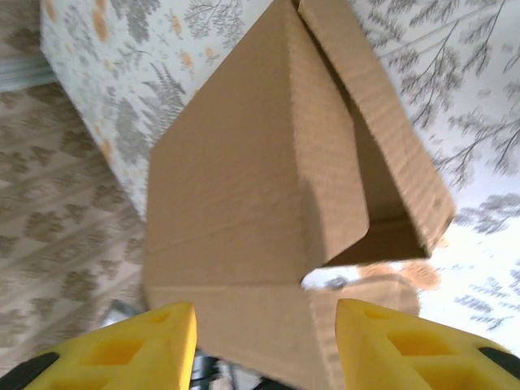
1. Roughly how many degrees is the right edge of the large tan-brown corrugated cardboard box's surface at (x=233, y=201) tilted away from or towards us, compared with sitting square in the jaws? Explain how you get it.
Normal (right, down, forward): [-0.82, -0.10, -0.56]
Line between the fingertips: [1.00, -0.02, -0.01]
Result: 55° towards us
